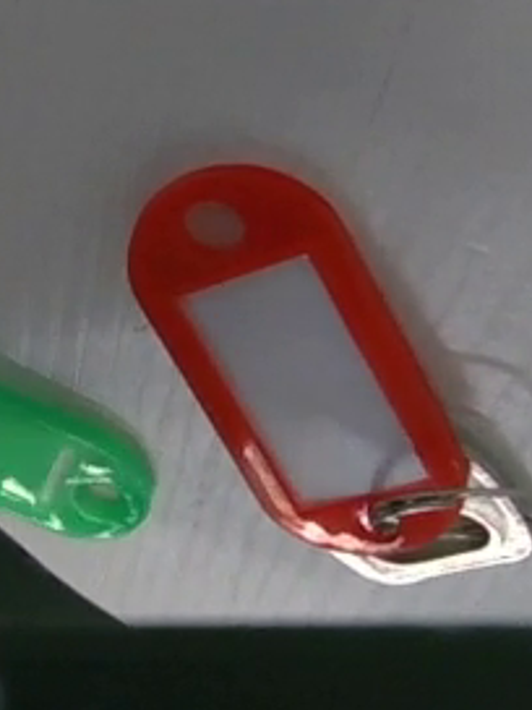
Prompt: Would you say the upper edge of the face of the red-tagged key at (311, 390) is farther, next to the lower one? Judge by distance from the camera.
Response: nope

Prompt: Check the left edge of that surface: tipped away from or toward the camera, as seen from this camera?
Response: away

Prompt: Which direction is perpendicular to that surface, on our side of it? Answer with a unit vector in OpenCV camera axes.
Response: (-0.16, 0.59, -0.79)

